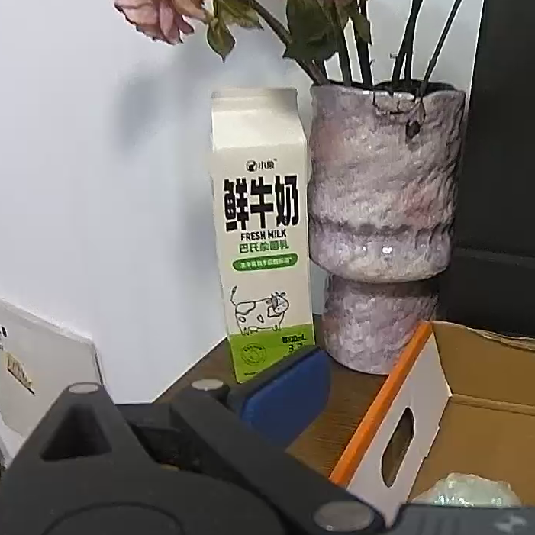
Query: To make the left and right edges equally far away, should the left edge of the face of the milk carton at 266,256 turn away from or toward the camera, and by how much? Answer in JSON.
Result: {"turn": "away", "degrees": 8}
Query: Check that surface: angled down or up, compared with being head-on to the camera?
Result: Down
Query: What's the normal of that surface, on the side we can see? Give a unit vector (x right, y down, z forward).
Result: (0.13, 0.35, -0.93)
